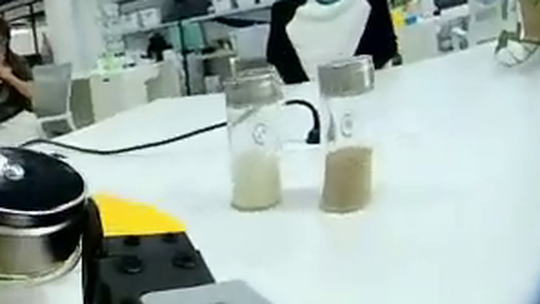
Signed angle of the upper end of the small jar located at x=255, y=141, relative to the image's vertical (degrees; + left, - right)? 1
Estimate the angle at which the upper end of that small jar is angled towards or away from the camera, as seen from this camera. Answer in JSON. {"direction": "towards", "degrees": 16}
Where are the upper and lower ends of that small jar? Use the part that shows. x=251, y=72 and x=254, y=209
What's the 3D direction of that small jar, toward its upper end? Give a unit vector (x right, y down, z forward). [-0.05, -0.96, -0.29]
